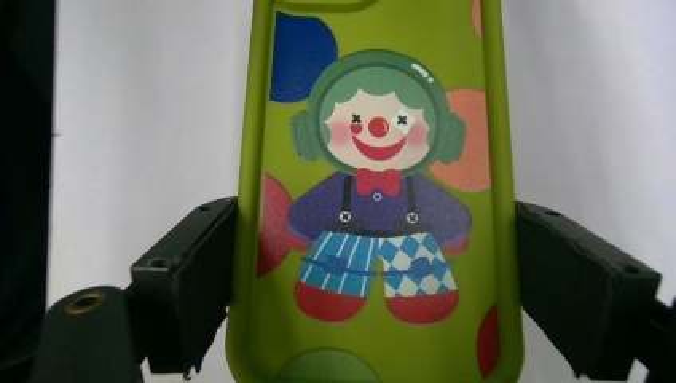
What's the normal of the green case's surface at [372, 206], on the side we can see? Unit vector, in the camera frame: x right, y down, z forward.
[0.00, -0.20, -0.98]

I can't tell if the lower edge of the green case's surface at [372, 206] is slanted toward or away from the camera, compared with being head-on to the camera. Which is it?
Toward the camera

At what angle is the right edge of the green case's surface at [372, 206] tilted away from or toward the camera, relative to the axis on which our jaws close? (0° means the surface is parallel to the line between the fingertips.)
0°

